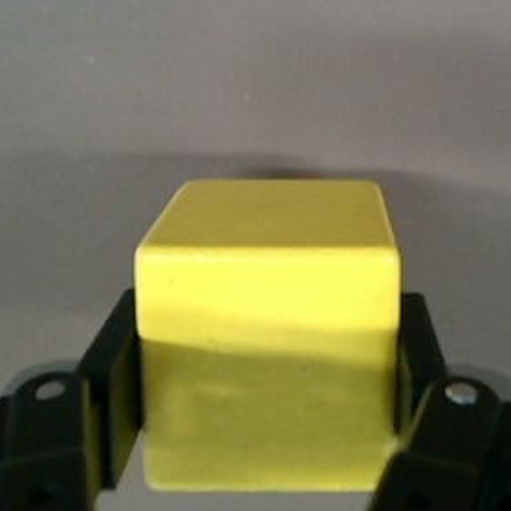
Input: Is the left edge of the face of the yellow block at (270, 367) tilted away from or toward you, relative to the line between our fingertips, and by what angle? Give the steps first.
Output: Normal (right, down, forward): x=-0.07, y=0.34, z=-0.94
Line between the fingertips: x=1.00, y=0.00, z=-0.09
Result: Toward me by 1°
